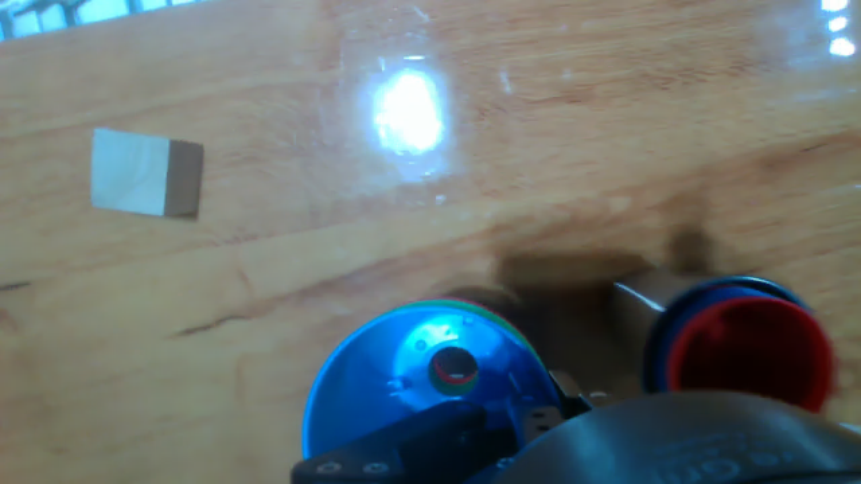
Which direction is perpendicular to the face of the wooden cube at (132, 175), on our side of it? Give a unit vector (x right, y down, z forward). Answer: (-0.02, 0.13, -0.99)
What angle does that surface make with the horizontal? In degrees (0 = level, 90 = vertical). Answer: 0 deg
